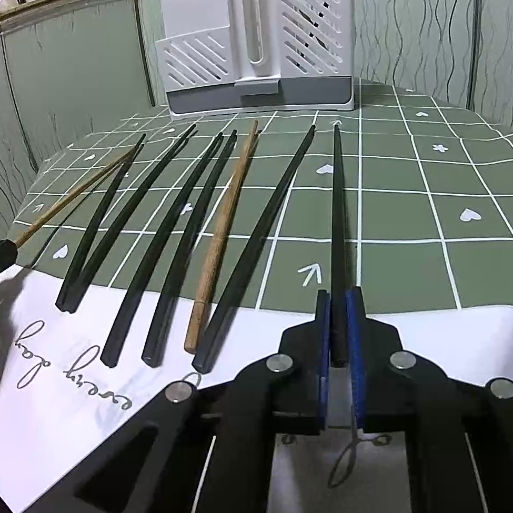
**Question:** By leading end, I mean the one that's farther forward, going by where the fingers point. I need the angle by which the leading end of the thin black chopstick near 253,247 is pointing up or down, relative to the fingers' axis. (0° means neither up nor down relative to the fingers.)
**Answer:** 25° up

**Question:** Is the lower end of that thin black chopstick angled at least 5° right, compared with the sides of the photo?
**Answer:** nope

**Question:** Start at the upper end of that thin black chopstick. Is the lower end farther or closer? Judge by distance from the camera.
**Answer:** closer

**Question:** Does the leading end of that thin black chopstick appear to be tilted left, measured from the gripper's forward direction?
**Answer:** nope

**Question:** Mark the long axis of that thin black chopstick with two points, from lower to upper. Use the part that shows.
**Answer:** 200,372 and 314,125

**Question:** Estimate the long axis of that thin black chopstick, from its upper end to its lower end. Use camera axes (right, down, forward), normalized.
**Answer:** x=-0.32, y=0.71, z=-0.63

